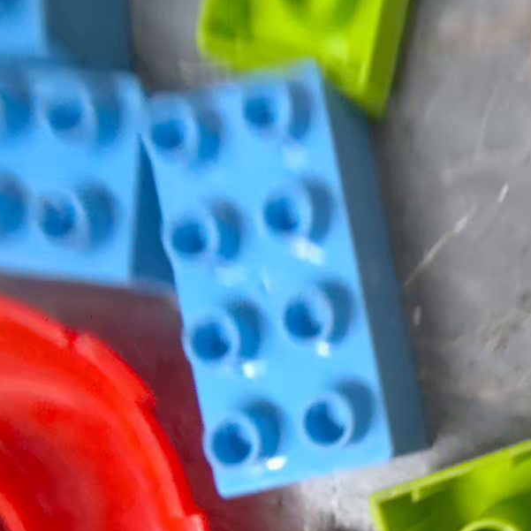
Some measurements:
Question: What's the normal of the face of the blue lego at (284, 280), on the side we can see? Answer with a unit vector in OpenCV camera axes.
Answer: x=-0.51, y=-0.18, z=-0.84

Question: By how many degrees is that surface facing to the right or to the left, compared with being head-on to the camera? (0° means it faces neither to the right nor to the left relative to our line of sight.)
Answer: 30° left

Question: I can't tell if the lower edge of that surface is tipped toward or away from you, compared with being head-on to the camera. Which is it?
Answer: Toward

